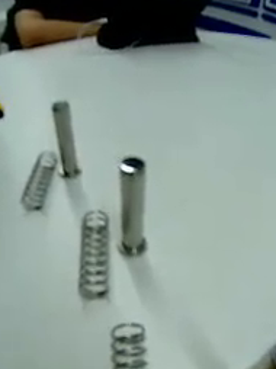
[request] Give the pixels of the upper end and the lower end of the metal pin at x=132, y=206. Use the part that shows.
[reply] x=132, y=157 and x=133, y=254
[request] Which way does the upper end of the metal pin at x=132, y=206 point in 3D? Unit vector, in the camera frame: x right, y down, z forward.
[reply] (0.01, -0.78, -0.62)
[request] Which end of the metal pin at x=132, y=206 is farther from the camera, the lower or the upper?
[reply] The lower end.
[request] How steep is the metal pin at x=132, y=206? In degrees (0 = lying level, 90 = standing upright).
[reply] 90°.
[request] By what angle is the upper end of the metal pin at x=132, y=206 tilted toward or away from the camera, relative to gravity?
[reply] 0°.
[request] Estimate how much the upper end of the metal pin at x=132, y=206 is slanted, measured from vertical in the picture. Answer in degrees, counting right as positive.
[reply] 0
